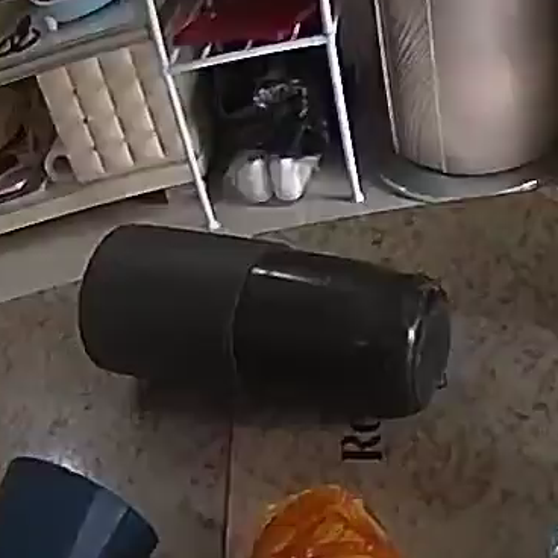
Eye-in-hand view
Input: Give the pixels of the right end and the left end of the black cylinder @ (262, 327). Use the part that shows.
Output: (446, 365) and (78, 293)
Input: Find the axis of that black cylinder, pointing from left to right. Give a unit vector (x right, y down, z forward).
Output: (0.91, 0.18, -0.38)
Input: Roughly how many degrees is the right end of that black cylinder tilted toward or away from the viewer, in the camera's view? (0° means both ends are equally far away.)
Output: Toward by 24°.
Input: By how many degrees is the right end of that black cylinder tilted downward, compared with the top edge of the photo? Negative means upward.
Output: 11
